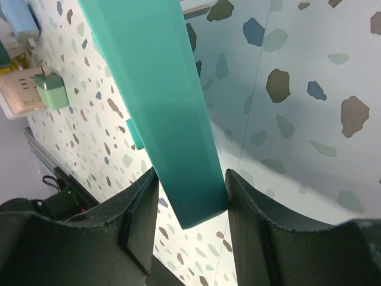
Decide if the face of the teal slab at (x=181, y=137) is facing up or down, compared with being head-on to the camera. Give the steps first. Normal (right, down, forward): [0.15, 0.30, -0.94]
Result: down
